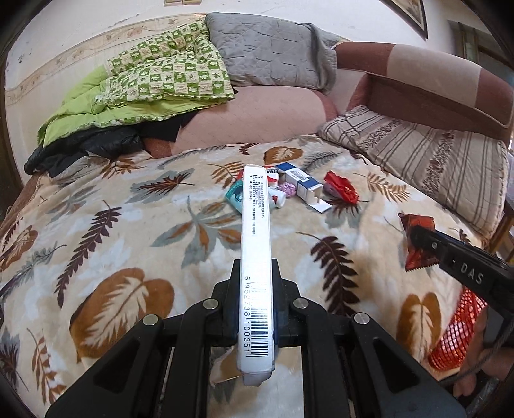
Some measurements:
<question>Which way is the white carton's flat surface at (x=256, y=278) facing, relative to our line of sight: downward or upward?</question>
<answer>upward</answer>
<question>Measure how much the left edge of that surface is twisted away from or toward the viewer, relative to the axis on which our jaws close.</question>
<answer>8 deg toward the viewer</answer>
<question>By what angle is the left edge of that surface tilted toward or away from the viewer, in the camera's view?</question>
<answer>9 deg toward the viewer</answer>
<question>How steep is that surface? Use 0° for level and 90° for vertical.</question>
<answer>21 deg</answer>
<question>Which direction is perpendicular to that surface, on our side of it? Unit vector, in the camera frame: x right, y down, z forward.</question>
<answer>[0.15, -0.55, -0.82]</answer>
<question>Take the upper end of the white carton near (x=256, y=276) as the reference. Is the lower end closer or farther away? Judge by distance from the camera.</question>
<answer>closer</answer>
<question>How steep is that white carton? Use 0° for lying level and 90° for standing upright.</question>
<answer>20 deg</answer>
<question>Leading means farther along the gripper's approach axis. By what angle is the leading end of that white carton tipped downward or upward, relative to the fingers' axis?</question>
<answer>43 deg upward</answer>
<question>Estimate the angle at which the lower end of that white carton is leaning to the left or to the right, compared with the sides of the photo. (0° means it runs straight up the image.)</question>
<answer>1 deg to the right</answer>
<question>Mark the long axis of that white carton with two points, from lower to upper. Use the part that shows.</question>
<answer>(x=258, y=385) and (x=255, y=165)</answer>
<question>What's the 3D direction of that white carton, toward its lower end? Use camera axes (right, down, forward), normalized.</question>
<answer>[0.02, 0.83, -0.55]</answer>
